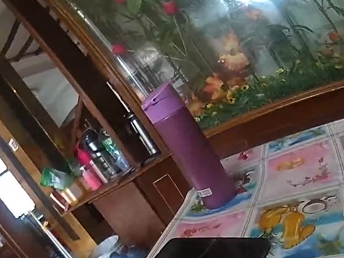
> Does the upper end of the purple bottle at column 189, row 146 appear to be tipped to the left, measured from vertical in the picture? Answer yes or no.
yes
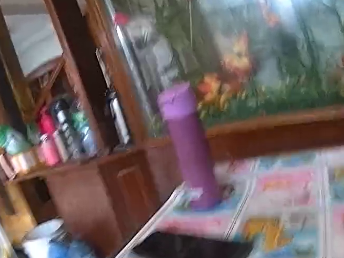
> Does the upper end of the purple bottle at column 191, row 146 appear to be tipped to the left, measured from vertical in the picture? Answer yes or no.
yes
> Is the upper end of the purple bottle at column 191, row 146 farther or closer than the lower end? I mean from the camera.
closer
